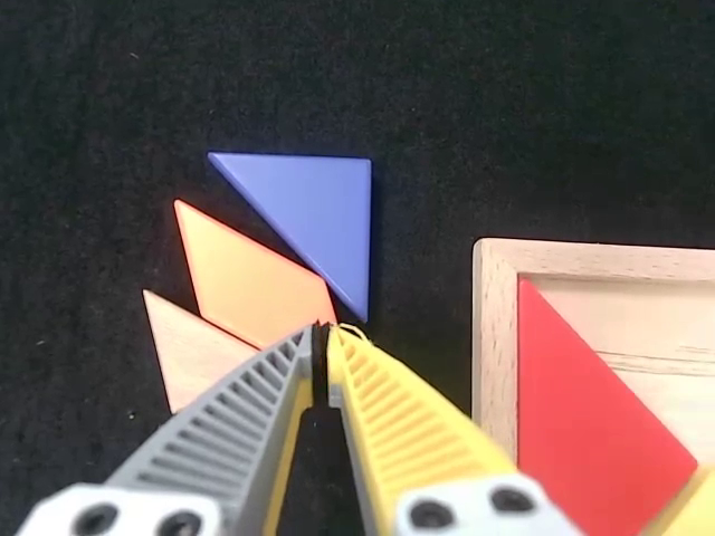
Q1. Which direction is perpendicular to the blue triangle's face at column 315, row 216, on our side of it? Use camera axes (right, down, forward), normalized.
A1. [0.03, -0.16, -0.99]

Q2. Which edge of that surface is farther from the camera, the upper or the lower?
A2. The upper edge.

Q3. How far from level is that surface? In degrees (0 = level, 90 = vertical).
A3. 2°.

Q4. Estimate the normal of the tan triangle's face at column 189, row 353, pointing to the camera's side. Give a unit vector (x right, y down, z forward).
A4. [-0.02, -0.13, -0.99]

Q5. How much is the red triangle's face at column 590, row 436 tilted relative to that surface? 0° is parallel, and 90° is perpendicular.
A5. 6°.

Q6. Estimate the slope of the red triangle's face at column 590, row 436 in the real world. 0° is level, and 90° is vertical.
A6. 2°.

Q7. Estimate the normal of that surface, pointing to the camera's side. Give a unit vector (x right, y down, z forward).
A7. [0.06, -0.21, -0.98]

